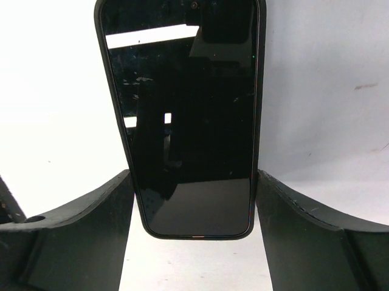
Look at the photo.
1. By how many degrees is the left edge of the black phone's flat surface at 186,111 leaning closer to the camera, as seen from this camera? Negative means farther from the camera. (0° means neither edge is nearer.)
-6
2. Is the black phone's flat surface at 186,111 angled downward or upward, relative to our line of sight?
Down.
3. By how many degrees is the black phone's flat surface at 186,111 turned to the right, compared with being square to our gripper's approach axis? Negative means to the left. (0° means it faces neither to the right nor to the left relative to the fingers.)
-4
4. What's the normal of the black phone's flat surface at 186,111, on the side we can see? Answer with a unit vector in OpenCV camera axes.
x=-0.07, y=0.44, z=-0.89
